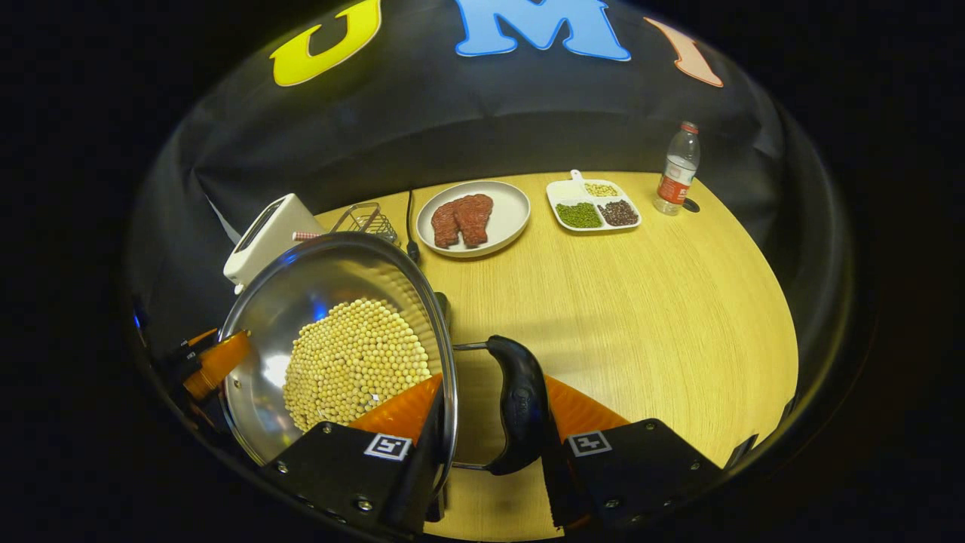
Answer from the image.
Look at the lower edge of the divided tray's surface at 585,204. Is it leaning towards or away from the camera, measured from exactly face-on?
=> Towards.
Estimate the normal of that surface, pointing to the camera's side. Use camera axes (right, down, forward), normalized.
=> [-0.20, -0.53, -0.82]
